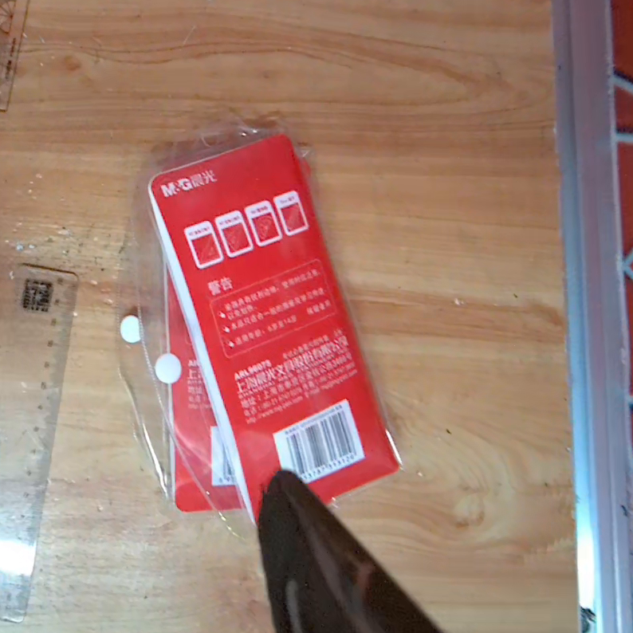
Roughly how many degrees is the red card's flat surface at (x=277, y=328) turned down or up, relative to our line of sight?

Down by 4 degrees

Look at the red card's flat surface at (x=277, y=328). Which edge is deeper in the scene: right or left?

Right

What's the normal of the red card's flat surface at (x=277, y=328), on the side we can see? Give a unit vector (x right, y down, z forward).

[0.54, 0.04, -0.84]

